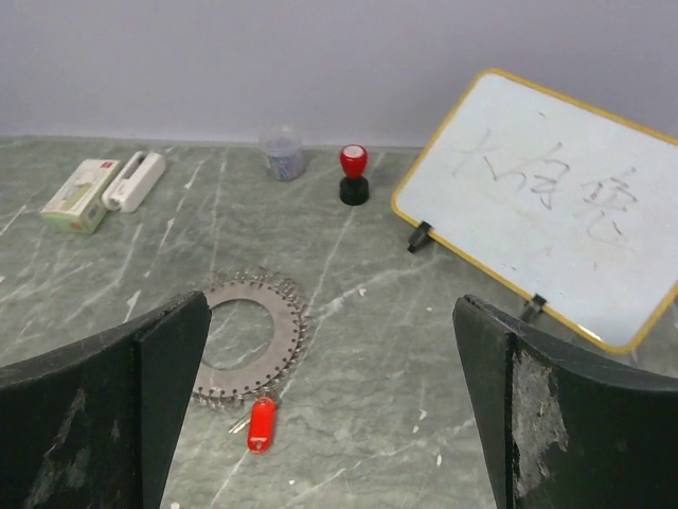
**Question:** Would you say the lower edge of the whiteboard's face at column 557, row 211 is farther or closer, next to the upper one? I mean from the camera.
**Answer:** Closer.

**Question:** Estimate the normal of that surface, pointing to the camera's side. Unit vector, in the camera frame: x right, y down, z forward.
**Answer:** [-0.42, -0.19, -0.88]

